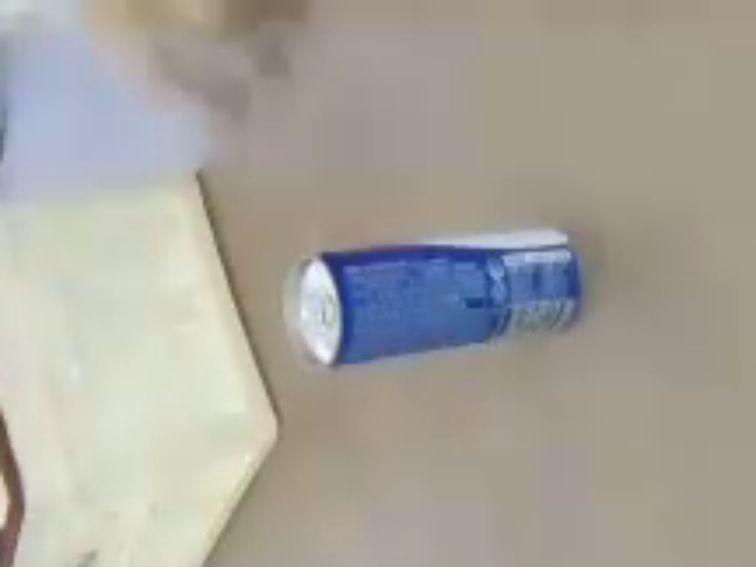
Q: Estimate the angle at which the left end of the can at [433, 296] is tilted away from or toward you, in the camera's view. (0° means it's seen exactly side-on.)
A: 27° toward
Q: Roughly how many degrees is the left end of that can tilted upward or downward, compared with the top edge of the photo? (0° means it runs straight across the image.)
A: 10° down
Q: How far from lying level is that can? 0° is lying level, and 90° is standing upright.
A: 83°
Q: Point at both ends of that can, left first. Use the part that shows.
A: [287, 326] and [580, 272]
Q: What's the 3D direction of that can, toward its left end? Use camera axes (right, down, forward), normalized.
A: (-0.90, 0.14, -0.41)
